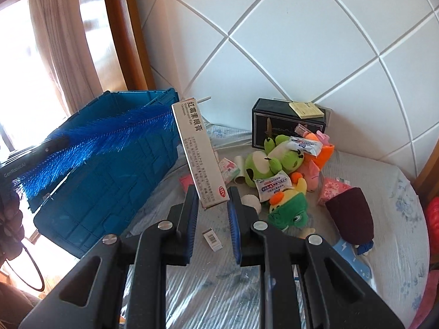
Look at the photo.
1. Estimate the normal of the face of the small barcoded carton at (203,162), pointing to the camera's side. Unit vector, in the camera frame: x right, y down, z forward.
[0.09, -0.20, -0.98]
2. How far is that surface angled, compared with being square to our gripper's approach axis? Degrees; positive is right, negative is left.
3
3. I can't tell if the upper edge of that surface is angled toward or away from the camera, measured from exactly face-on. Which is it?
Away from the camera.
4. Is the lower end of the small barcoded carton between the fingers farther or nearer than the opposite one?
Nearer.
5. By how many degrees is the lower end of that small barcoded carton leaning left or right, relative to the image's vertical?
Right by 17 degrees.
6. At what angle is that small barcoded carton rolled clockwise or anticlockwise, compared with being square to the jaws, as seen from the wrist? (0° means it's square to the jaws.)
Anticlockwise by 20 degrees.
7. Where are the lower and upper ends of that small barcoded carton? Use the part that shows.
(215,205) and (183,100)
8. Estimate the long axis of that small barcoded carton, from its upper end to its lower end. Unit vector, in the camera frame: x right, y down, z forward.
[0.31, 0.94, -0.16]
